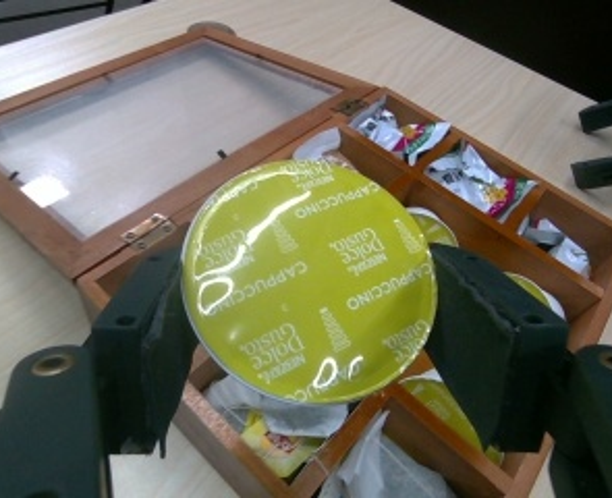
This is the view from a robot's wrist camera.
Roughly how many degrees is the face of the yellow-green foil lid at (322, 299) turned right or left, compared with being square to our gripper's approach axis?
5 degrees right

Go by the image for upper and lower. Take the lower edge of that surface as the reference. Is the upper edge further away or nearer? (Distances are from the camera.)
further away

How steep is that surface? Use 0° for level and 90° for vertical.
21 degrees

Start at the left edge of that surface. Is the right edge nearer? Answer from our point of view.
no

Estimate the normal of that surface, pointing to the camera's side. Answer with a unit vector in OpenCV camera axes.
(0.16, -0.29, -0.94)

